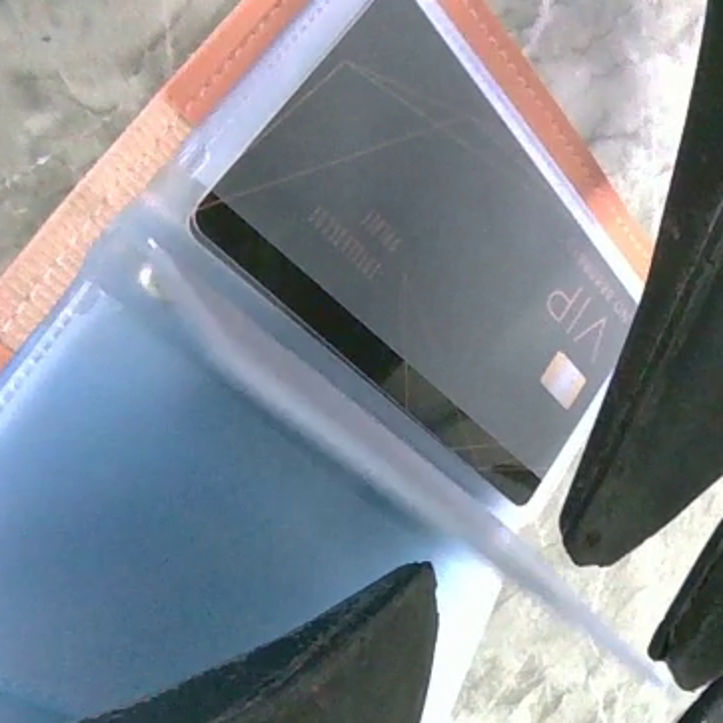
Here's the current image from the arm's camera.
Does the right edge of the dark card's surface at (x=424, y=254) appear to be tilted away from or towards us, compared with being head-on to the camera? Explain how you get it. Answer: Normal (right, down, forward): (0.48, 0.07, -0.87)
Result: Away.
